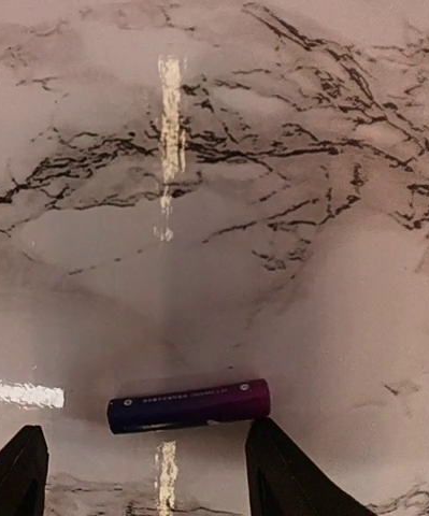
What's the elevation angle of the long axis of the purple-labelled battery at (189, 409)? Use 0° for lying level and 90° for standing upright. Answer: 1°.
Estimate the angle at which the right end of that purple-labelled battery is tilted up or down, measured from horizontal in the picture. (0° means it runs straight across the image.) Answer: 8° up.
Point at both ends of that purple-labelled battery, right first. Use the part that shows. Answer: (270, 395) and (108, 418)
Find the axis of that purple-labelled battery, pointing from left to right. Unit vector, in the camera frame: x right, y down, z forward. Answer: x=0.98, y=-0.19, z=0.02
